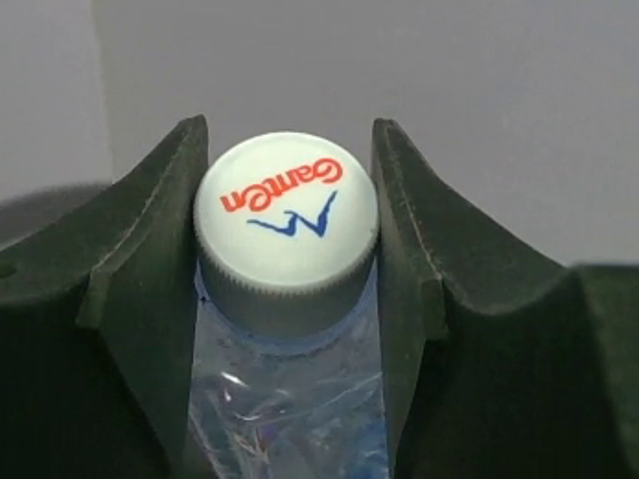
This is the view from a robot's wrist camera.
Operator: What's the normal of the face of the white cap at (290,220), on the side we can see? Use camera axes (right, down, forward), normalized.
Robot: (0.04, -0.50, -0.87)
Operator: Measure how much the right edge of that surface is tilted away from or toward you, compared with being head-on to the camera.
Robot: Away by 1 deg.
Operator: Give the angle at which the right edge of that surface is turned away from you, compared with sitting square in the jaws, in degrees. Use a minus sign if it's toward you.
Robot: 3
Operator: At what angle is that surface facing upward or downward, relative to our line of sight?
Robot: Up by 31 deg.
